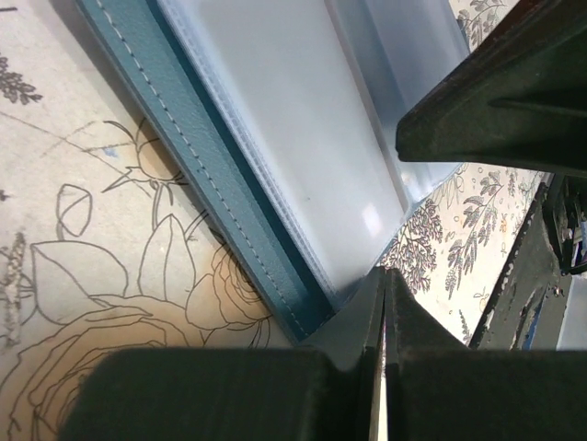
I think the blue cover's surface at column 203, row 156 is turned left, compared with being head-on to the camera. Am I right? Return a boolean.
false
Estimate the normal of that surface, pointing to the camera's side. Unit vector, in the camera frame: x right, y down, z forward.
[0.56, 0.04, -0.83]
